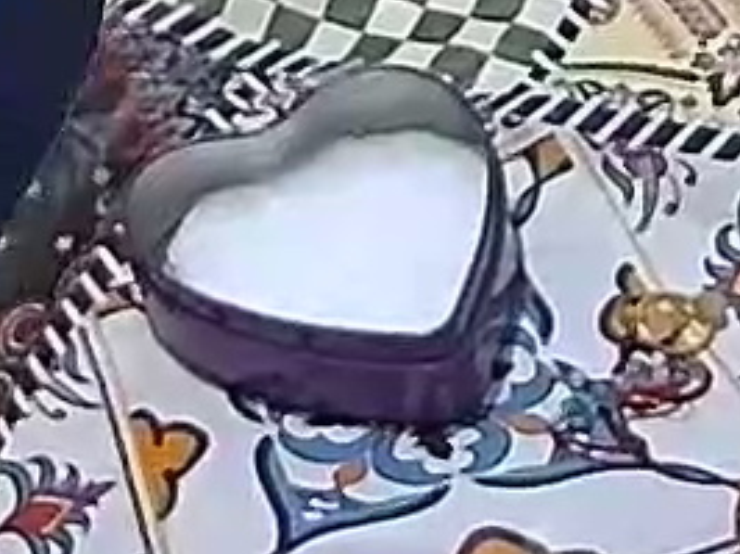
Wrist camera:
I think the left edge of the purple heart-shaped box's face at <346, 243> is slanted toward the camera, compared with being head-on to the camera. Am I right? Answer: Nope.
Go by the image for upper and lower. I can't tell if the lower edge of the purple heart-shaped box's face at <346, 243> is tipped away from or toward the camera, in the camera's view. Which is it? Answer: Toward the camera.
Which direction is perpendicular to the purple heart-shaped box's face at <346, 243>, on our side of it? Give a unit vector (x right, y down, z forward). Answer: (-0.21, -0.65, -0.73)
